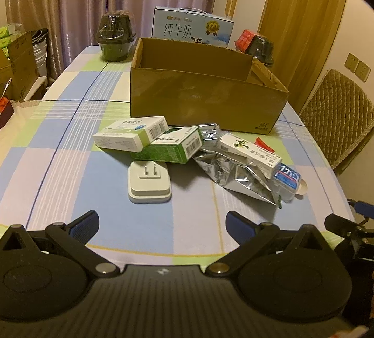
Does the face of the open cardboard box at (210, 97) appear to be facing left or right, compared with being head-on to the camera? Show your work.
Normal (right, down, forward): [0.12, 0.80, -0.58]
Result: right
